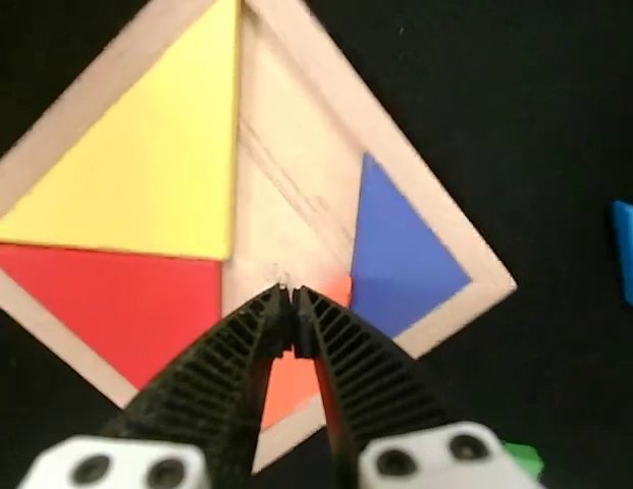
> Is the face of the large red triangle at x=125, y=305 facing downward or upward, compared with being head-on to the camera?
downward
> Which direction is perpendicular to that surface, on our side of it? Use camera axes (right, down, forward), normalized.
[-0.04, 0.33, -0.94]
